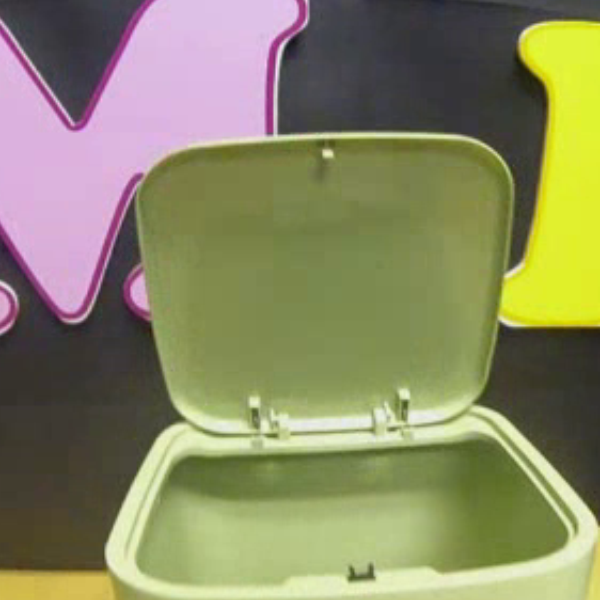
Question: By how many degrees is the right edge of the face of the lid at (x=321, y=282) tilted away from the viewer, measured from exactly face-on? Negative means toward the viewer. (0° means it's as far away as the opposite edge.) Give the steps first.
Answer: Normal (right, down, forward): x=0.07, y=0.29, z=-0.95
Result: 6

